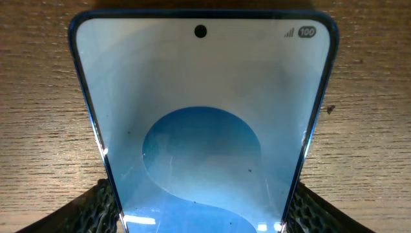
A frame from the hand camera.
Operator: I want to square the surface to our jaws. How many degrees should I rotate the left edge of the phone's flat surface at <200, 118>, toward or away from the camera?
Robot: turn it toward the camera by 1 degree
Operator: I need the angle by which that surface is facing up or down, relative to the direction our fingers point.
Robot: down by 1 degree
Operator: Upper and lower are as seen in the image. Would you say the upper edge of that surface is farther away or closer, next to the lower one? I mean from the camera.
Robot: closer
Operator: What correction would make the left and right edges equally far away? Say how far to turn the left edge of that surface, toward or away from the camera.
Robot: turn it toward the camera by 3 degrees
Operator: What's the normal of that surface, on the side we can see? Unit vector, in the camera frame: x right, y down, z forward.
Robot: [-0.02, 0.45, -0.89]
